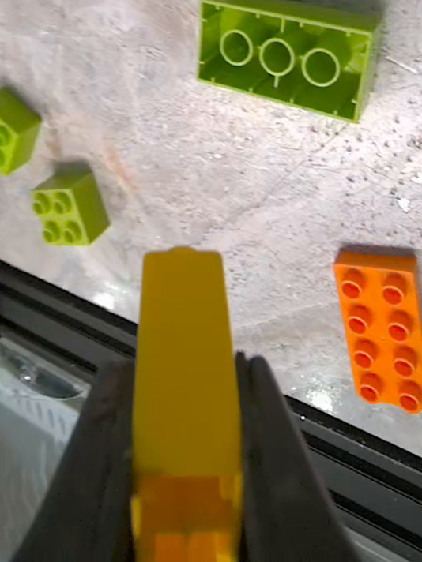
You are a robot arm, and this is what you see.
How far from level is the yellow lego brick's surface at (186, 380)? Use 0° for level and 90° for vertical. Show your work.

Normal (right, down, forward): [0.06, -0.70, -0.71]
Up: [-0.45, 0.58, -0.68]
Result: 87 degrees

